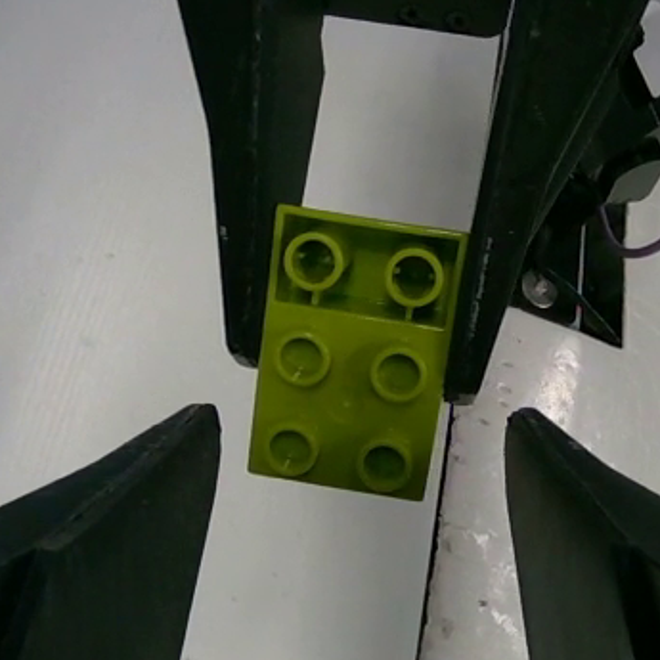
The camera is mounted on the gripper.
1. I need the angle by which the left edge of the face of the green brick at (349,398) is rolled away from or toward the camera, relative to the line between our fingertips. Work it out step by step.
Normal (right, down, forward): [-0.14, 0.24, -0.96]
Line between the fingertips: [1.00, 0.00, -0.08]
Result: away by 4°
